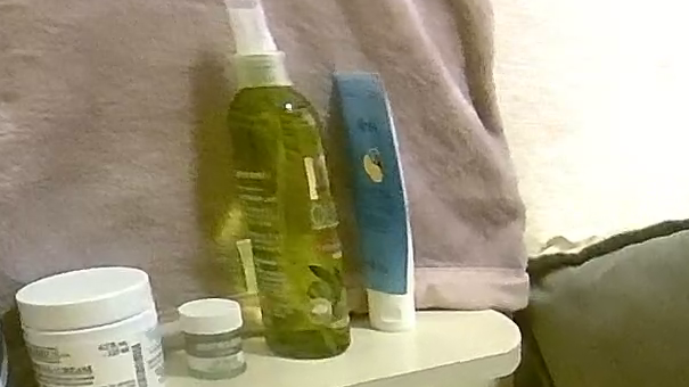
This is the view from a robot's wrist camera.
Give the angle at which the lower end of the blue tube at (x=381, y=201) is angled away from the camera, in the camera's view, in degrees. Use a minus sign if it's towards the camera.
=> 3
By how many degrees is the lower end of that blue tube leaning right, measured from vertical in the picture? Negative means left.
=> 8
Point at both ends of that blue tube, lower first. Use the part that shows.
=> (x=394, y=331) and (x=358, y=73)
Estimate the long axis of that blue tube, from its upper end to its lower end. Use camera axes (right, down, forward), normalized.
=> x=0.07, y=1.00, z=0.05
